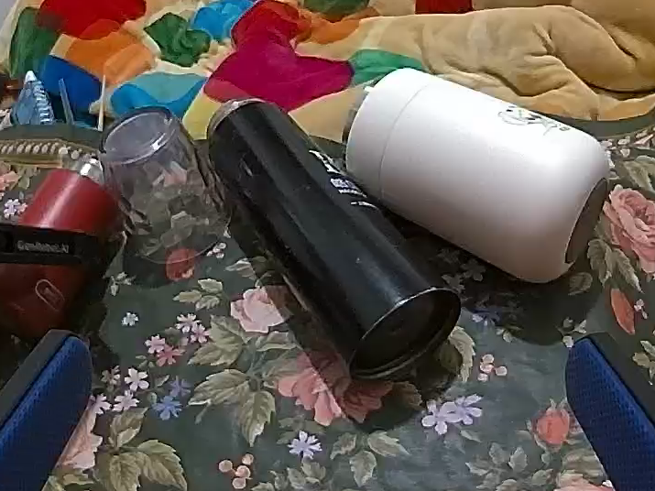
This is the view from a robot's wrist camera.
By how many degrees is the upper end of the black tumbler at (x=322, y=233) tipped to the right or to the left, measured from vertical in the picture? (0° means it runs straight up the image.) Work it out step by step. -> Ends: upper (x=228, y=101); lower (x=417, y=363)
Result: 36° left
